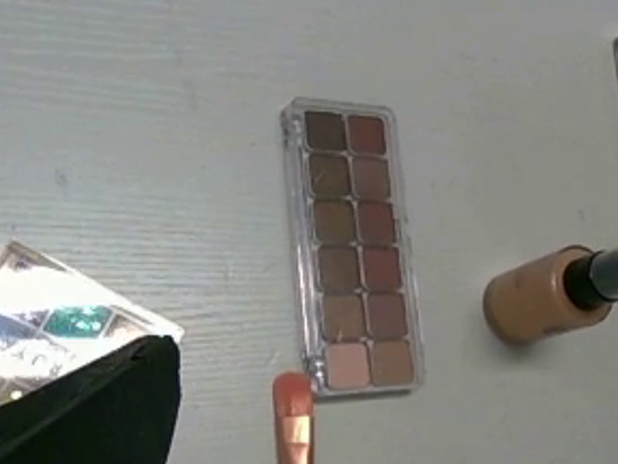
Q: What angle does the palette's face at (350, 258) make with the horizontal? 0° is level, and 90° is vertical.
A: 1 deg
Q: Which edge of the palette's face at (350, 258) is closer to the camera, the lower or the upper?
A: lower
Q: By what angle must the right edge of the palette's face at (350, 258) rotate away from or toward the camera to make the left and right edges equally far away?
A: turn it 25 deg toward the camera
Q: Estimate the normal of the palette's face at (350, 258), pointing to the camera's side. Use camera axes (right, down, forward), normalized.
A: [0.37, -0.27, -0.89]
